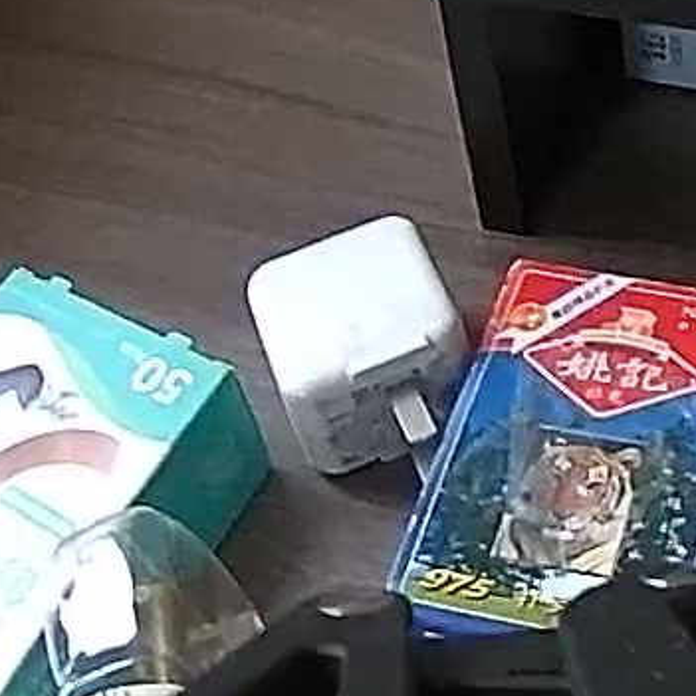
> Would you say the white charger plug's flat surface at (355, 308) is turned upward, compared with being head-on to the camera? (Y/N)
Y
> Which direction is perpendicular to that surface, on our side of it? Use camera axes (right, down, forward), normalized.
x=-0.26, y=-0.64, z=-0.72
